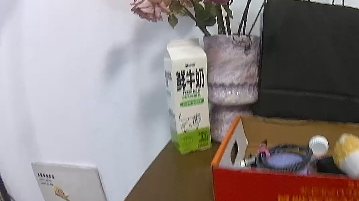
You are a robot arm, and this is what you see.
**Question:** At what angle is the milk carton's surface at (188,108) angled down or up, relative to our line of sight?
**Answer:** 13° down

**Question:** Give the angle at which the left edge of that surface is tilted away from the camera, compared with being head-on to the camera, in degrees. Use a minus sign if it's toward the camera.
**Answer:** -19

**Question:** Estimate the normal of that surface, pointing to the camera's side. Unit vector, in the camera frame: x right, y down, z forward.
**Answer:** [0.28, 0.19, -0.94]

